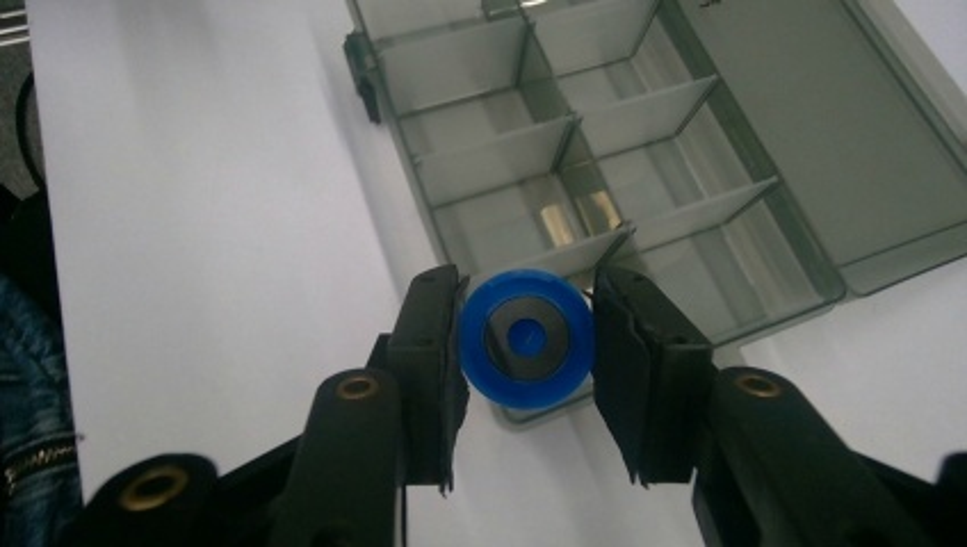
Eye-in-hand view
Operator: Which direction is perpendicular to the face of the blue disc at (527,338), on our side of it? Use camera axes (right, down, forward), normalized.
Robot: x=0.03, y=0.06, z=-1.00
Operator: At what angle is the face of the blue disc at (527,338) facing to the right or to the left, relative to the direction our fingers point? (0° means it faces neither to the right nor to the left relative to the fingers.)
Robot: 1° right
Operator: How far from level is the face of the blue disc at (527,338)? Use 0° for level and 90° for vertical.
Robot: 21°
